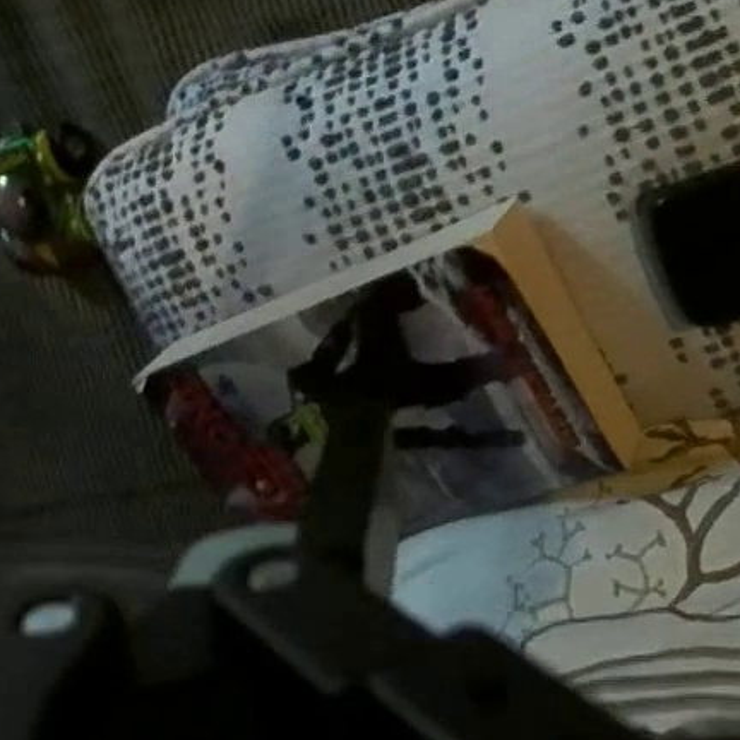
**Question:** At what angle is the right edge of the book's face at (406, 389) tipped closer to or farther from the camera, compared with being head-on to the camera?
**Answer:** Closer to the camera by 22°

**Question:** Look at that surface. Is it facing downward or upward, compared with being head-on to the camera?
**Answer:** Downward

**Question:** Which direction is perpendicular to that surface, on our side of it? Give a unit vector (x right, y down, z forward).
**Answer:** [-0.34, 0.51, -0.79]

